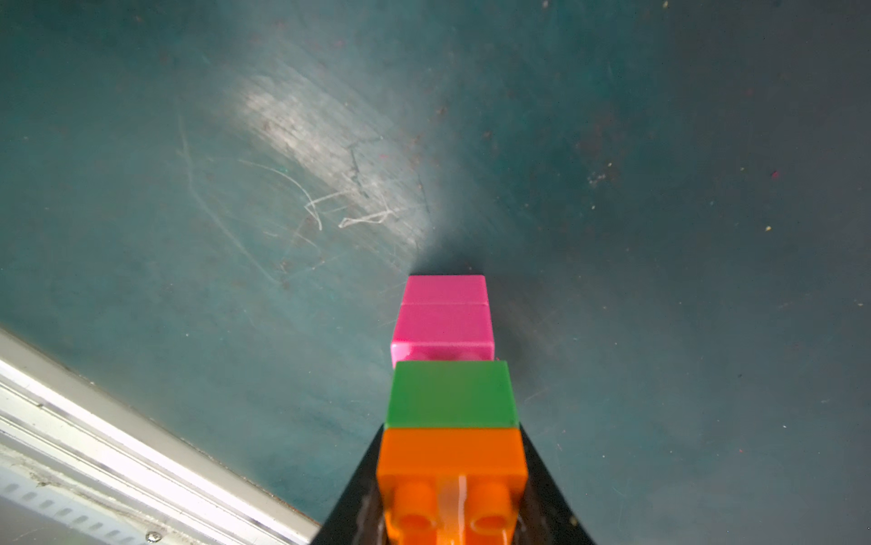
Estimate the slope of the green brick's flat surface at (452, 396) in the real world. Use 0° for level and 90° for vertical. 79 deg
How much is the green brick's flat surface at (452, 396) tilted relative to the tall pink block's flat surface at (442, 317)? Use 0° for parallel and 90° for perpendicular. 5 deg
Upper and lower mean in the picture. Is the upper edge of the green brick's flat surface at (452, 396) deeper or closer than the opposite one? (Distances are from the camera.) Deeper
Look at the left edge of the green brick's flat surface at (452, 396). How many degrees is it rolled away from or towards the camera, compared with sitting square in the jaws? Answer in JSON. {"direction": "towards", "degrees": 2}
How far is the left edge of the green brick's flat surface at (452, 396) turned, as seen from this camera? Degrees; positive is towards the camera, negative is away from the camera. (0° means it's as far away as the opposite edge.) 5
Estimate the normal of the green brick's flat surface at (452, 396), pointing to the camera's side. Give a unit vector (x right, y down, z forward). x=0.04, y=-0.77, z=-0.64
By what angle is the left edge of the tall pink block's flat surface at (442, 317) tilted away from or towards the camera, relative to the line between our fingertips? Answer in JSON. {"direction": "towards", "degrees": 3}
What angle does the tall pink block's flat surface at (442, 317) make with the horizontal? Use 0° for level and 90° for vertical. 85 deg
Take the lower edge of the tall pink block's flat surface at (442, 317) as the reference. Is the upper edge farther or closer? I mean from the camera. Farther
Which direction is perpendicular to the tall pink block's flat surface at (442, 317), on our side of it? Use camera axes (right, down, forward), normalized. x=0.05, y=-0.83, z=-0.56
